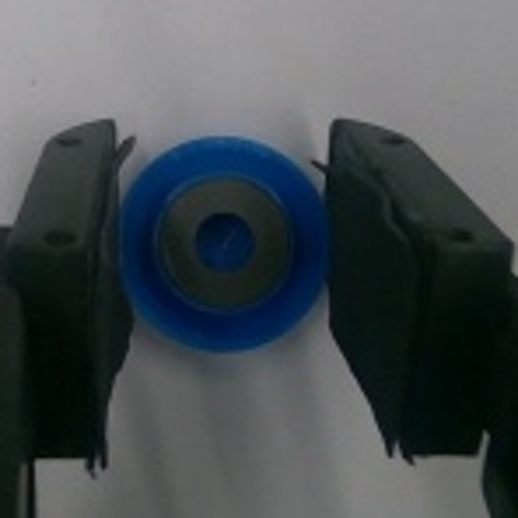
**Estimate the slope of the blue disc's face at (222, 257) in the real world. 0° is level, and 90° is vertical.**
8°

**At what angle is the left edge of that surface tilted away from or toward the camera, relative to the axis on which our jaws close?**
3° away

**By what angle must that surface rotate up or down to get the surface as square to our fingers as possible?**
turn it 17° down

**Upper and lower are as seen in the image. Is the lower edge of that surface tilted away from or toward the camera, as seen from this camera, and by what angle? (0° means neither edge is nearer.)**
11° away

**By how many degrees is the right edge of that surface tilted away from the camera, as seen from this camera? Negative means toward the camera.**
2

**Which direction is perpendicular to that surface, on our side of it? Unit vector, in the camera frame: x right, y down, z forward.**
(0.09, 0.18, -0.98)

